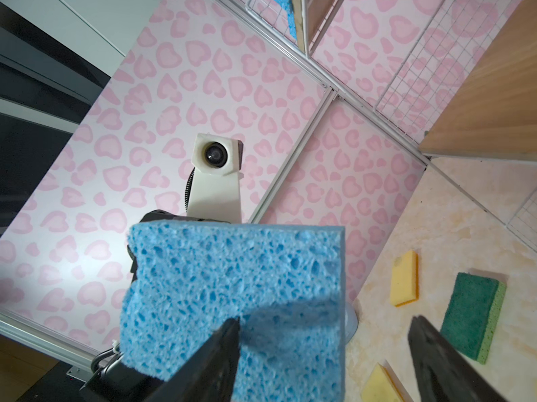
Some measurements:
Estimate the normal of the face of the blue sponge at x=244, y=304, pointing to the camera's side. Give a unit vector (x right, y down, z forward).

[-0.46, 0.08, -0.89]

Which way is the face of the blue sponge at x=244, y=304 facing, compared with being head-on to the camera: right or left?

left

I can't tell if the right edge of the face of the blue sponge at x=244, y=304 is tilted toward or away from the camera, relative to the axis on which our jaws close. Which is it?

toward

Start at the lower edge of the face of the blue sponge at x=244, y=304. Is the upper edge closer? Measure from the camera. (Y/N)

Y

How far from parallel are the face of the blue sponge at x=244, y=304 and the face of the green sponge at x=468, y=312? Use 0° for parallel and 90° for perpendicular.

72 degrees

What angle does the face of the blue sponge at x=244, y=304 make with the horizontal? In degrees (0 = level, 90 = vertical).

72 degrees

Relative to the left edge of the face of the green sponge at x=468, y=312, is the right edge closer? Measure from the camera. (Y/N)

Y

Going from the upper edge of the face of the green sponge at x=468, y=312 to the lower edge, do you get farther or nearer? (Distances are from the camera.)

nearer

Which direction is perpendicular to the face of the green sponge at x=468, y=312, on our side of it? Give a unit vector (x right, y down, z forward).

[-0.85, -0.53, 0.03]

